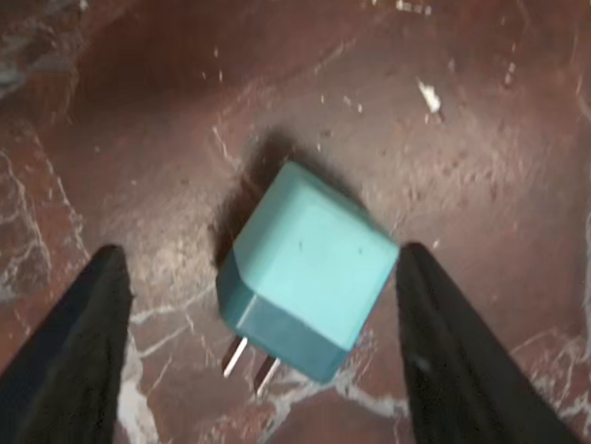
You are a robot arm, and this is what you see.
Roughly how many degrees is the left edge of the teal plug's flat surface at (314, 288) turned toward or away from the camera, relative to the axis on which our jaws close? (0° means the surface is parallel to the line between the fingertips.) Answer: 9 degrees toward
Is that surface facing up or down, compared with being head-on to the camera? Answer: down
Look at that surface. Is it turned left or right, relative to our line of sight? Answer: right
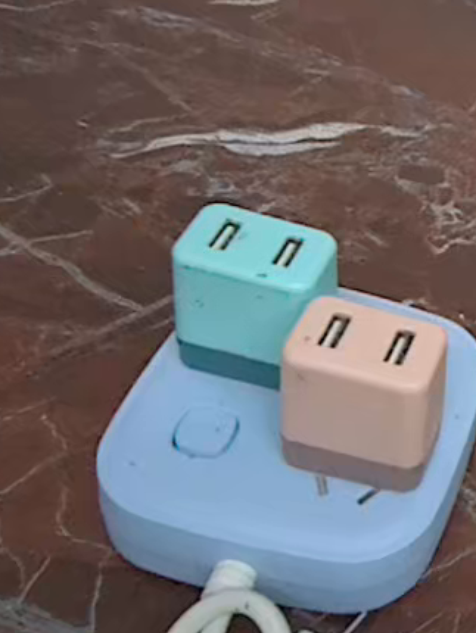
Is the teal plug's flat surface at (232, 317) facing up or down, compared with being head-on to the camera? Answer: down
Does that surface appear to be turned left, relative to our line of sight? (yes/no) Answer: yes
